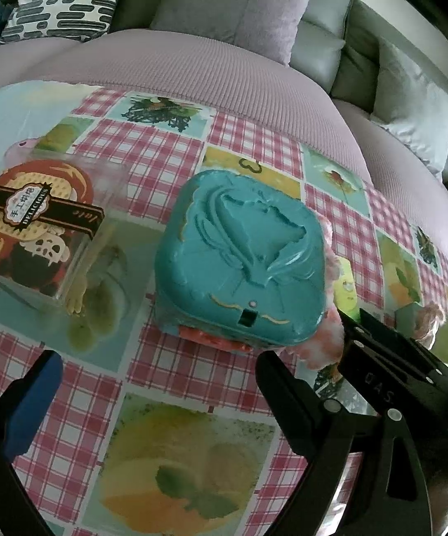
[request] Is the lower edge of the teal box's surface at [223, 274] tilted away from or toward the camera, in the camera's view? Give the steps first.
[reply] Normal (right, down, forward): x=0.30, y=-0.36, z=-0.89
Result: toward
